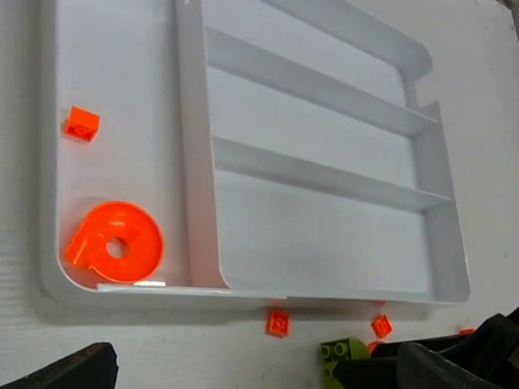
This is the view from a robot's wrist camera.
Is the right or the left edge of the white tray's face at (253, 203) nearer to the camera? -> left
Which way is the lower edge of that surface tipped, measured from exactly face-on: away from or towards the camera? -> towards
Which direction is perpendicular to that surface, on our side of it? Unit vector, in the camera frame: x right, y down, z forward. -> [0.55, -0.35, -0.76]
